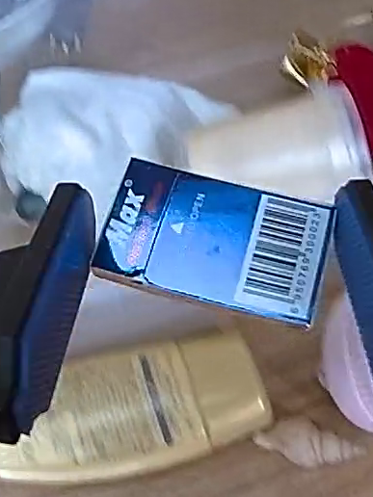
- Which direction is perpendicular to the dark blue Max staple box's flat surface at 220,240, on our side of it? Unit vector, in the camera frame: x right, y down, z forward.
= x=-0.03, y=-0.25, z=-0.97
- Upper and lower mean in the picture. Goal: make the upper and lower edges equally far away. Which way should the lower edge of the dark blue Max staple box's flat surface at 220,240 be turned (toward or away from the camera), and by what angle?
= Turn it 15° away from the camera.
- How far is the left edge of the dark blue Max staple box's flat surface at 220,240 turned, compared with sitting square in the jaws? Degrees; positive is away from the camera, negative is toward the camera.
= 0
